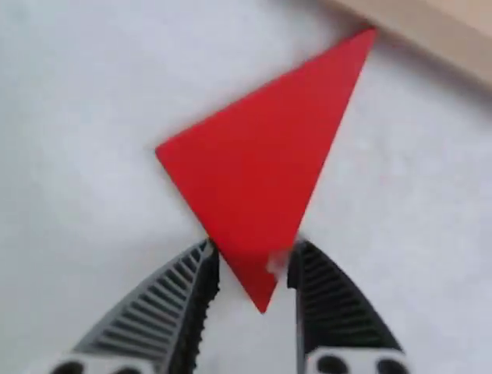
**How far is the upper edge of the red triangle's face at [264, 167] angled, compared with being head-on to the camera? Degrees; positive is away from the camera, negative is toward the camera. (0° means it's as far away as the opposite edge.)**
-17

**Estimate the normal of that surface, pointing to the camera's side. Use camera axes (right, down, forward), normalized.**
x=-0.01, y=0.34, z=-0.94

